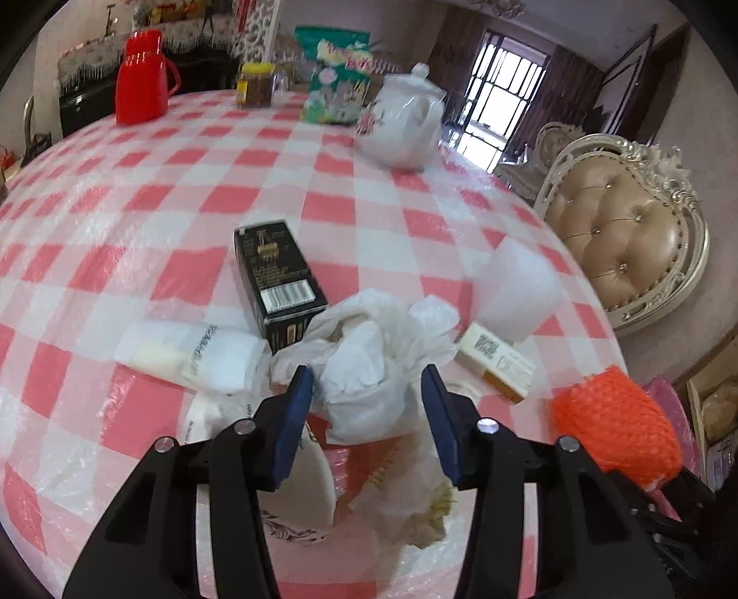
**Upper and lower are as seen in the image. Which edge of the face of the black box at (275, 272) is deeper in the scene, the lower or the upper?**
Upper.

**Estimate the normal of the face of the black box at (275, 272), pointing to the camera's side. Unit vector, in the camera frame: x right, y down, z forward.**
[0.23, -0.63, -0.74]

